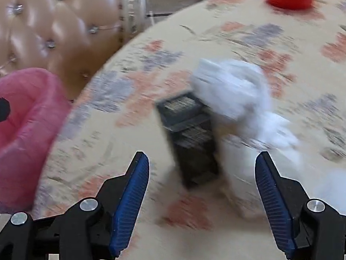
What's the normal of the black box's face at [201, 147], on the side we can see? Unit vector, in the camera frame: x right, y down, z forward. (0.26, 0.63, -0.73)
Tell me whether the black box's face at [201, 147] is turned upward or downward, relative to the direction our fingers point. Down.
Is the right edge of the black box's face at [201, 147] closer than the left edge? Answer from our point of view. No.
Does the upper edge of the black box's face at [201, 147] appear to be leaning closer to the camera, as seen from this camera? Yes.
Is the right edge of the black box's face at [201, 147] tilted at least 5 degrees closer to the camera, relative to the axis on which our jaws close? No.
